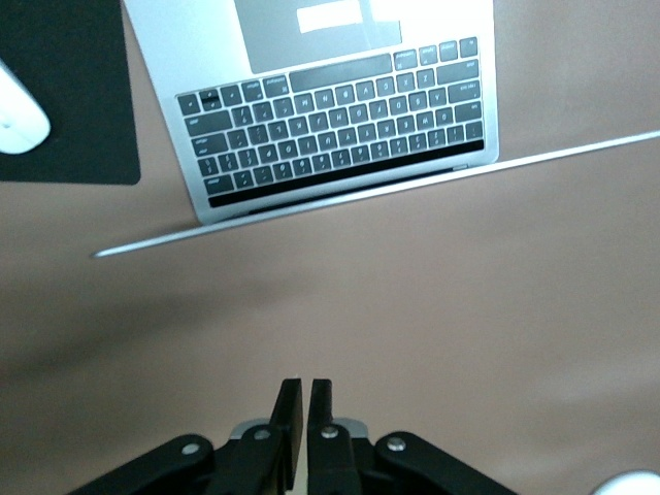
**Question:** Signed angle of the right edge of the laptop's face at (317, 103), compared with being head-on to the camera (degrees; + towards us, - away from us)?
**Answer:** -5

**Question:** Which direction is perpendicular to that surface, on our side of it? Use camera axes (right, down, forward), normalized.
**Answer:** [0.11, 0.35, -0.93]

